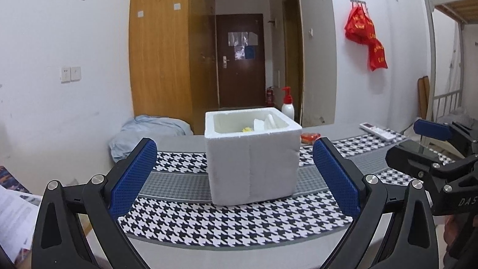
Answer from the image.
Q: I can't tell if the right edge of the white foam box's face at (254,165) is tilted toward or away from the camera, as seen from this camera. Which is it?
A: Away from the camera
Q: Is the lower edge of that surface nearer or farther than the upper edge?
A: Farther
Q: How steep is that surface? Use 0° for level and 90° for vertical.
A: 89°
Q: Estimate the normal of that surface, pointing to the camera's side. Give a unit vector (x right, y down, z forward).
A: (0.20, 0.36, -0.91)
